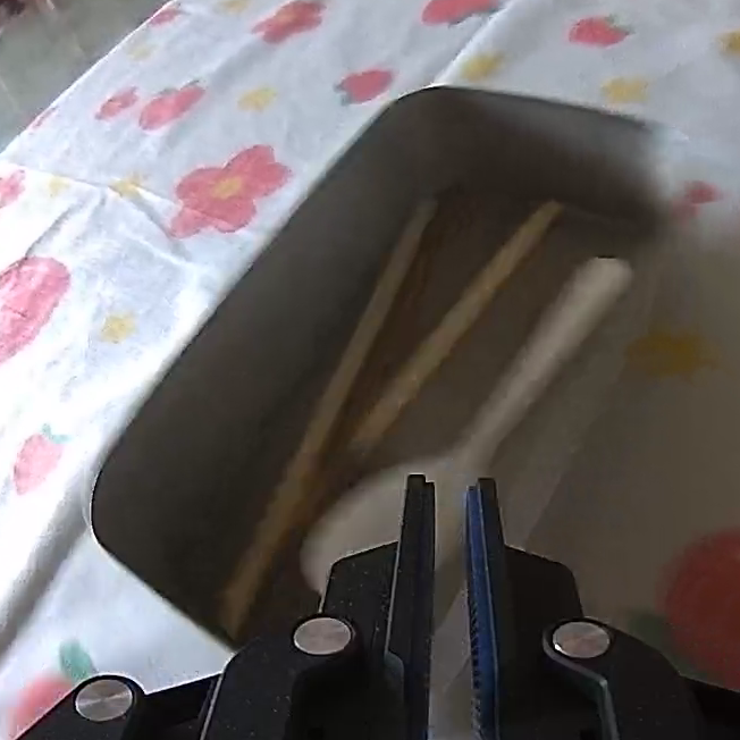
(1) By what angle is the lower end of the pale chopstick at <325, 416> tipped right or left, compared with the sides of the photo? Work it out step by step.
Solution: Ends: lower <226, 635>; upper <431, 199>
Result: Left by 25°
